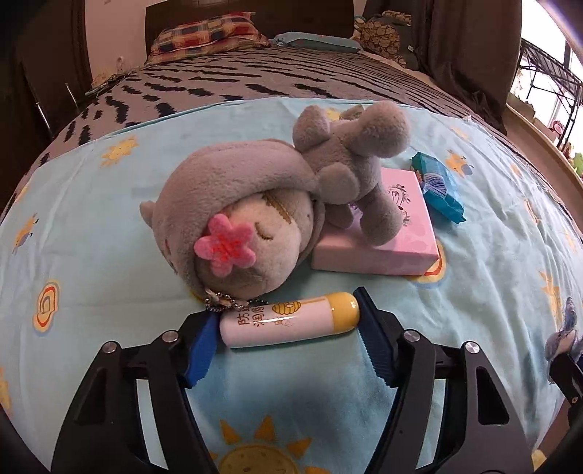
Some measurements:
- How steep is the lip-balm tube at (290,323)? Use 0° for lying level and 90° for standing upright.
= 2°
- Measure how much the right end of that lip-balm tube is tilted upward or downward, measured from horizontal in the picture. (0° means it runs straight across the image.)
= 11° upward
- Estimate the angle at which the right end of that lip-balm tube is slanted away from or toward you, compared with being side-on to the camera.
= 3° away from me
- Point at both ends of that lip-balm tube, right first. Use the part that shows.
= (359,307) and (220,333)
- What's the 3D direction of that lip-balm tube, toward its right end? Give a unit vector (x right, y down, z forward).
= (0.98, -0.16, 0.12)
